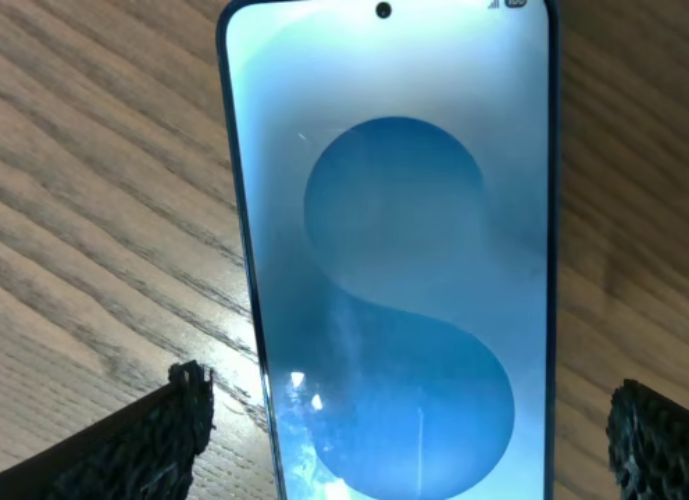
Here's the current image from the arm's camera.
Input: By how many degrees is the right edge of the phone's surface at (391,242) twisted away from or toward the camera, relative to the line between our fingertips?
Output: 0°
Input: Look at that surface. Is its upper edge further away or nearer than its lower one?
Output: nearer
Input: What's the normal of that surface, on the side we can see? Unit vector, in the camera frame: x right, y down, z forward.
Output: x=-0.14, y=0.18, z=-0.97
